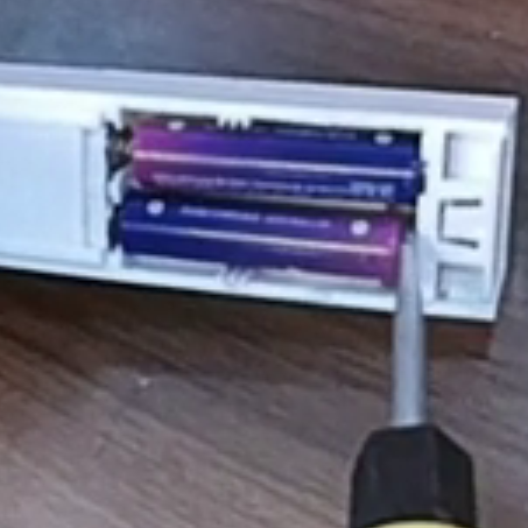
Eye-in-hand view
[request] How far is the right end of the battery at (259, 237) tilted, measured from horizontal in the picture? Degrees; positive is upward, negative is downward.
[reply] -6
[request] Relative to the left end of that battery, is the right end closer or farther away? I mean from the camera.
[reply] closer
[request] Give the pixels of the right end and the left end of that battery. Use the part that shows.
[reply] (402, 251) and (116, 221)
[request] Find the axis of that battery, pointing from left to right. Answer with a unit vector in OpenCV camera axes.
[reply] x=0.97, y=0.10, z=-0.24
